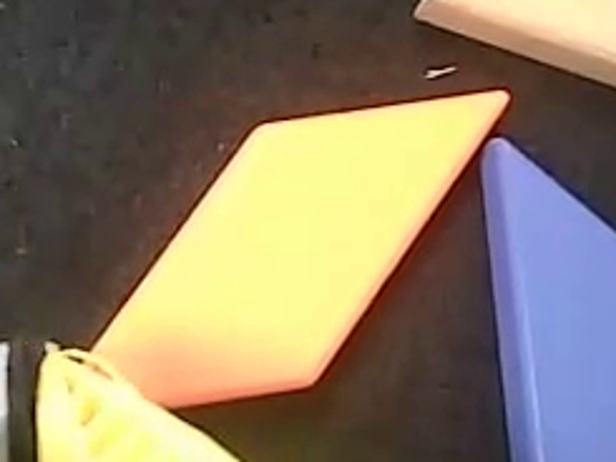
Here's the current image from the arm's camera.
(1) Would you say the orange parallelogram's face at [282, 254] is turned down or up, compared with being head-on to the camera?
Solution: up
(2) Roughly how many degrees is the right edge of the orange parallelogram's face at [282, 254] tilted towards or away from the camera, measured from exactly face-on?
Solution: away by 9°
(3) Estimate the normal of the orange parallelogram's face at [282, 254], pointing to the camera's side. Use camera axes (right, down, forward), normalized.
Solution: [0.17, -0.20, -0.97]
